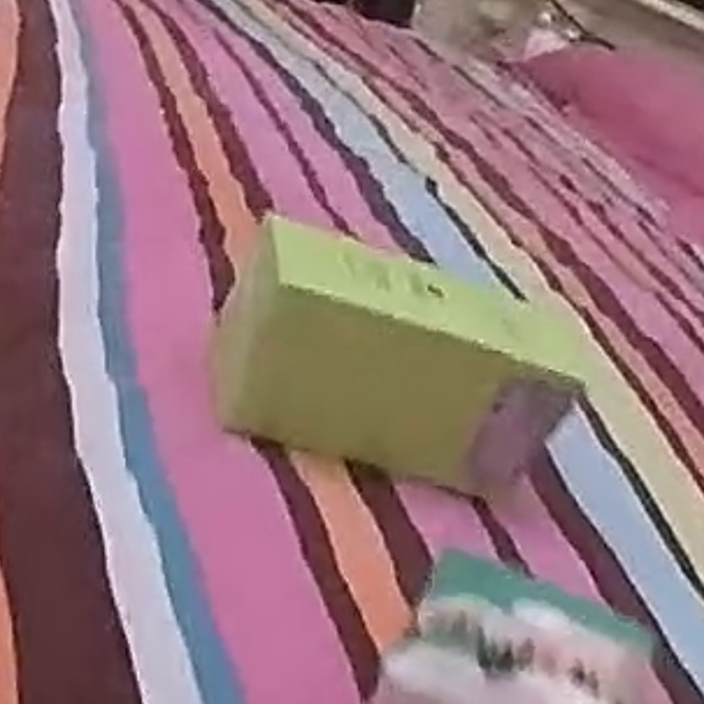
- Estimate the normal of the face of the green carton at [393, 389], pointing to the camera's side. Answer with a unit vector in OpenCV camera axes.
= (0.12, 0.36, -0.92)
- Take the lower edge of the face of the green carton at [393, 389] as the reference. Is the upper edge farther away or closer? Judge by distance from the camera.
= closer
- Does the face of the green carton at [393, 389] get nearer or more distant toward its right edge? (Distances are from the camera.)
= more distant
